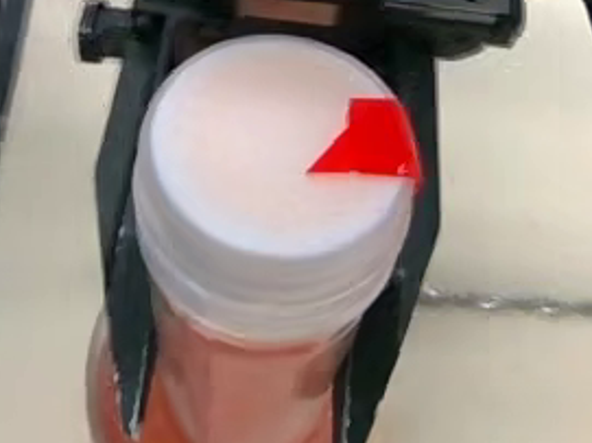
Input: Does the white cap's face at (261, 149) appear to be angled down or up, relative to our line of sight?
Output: up
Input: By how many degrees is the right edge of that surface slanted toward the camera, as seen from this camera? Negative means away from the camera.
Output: -7
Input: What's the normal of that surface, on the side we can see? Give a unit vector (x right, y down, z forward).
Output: [0.15, -0.42, -0.90]
